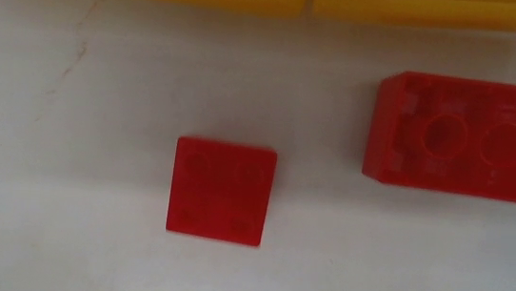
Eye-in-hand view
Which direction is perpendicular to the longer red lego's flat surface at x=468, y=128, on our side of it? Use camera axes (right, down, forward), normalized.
(0.00, 0.09, -1.00)
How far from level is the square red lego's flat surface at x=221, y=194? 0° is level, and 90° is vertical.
1°
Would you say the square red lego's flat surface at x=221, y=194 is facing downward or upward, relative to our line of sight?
down
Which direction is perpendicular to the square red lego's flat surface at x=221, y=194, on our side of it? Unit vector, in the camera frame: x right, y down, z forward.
(0.03, 0.08, -1.00)
